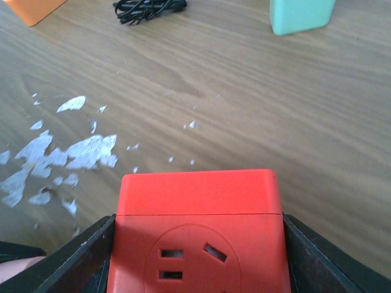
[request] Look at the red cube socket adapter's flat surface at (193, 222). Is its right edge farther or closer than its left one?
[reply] closer
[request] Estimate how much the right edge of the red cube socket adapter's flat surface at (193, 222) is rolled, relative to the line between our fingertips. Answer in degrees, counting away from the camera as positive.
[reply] -8
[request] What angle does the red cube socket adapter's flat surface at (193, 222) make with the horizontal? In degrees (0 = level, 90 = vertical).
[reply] 5°
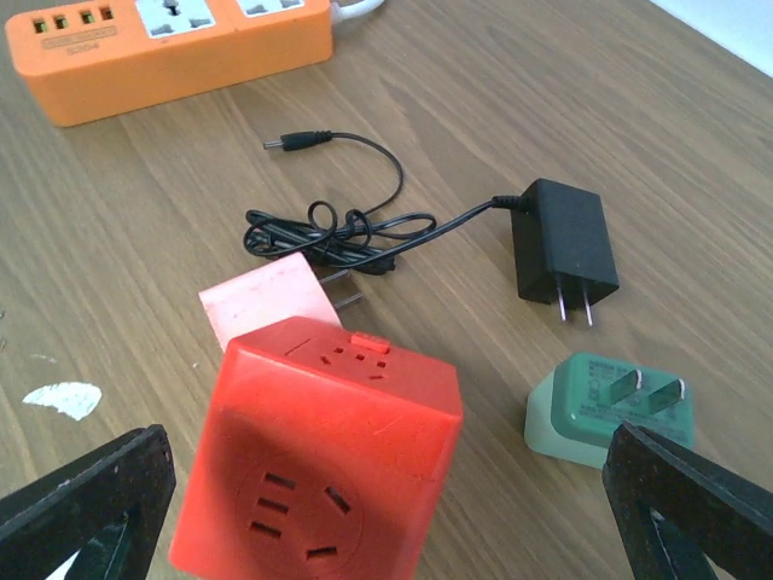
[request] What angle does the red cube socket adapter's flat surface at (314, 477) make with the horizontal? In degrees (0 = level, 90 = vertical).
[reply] 33°
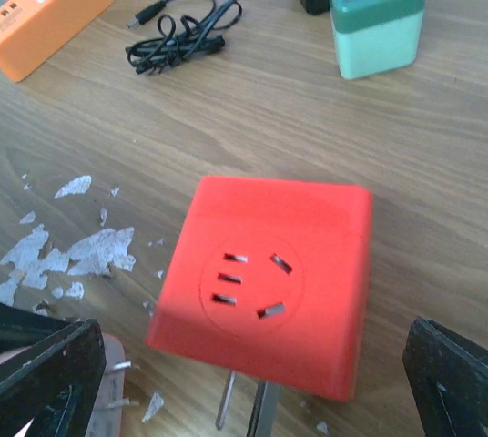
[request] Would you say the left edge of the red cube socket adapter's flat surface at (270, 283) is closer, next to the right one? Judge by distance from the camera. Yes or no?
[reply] no
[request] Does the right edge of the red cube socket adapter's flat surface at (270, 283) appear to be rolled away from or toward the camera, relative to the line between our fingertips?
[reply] toward
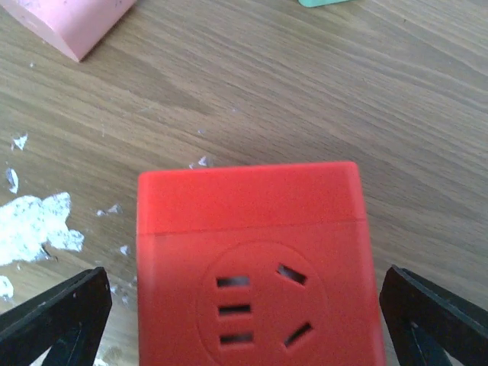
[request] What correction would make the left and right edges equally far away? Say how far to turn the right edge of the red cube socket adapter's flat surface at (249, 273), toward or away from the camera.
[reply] turn it toward the camera by 2°
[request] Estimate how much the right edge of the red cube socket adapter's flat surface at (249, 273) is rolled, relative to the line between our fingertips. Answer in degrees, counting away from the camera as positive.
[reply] 1
